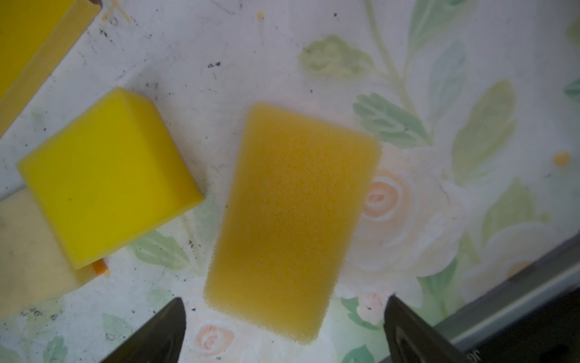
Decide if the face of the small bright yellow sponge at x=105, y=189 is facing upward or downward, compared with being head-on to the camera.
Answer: Down
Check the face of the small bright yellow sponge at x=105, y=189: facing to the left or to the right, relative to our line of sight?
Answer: Left
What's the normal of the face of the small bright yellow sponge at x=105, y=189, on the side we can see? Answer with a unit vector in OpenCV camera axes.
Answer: [-0.11, 0.12, -0.99]
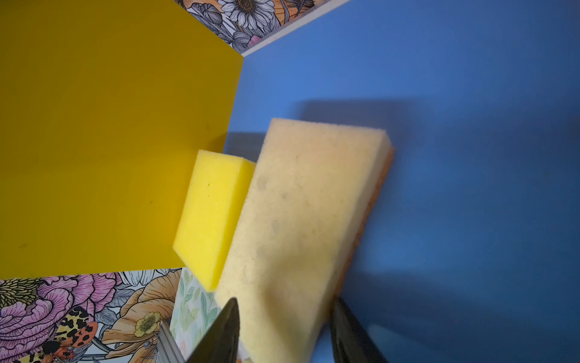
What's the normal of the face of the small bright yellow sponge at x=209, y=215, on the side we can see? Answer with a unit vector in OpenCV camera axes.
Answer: [-0.63, -0.22, -0.75]
